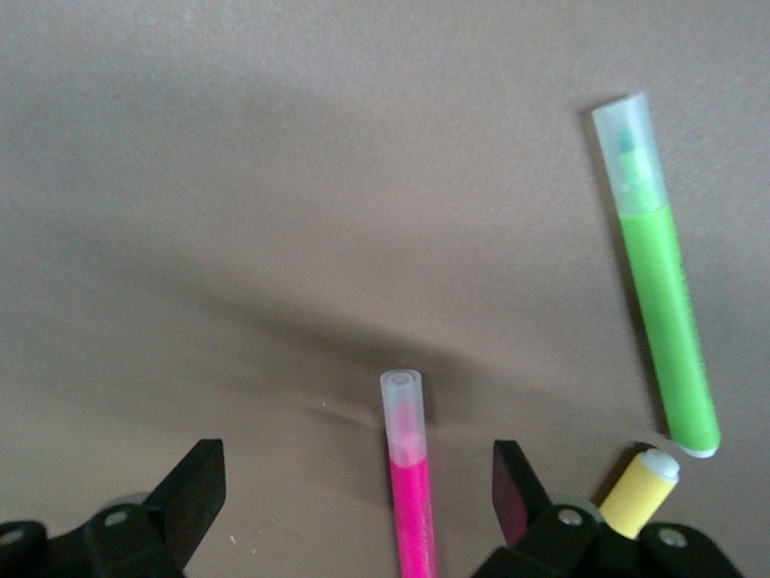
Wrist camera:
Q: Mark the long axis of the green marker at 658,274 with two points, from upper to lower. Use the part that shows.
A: 616,101 and 701,457
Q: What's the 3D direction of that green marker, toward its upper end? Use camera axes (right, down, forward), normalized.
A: x=-0.35, y=-0.91, z=-0.21
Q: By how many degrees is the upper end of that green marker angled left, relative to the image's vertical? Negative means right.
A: 13
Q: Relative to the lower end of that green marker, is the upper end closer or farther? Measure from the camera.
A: closer
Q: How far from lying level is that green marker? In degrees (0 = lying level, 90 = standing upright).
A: 2°
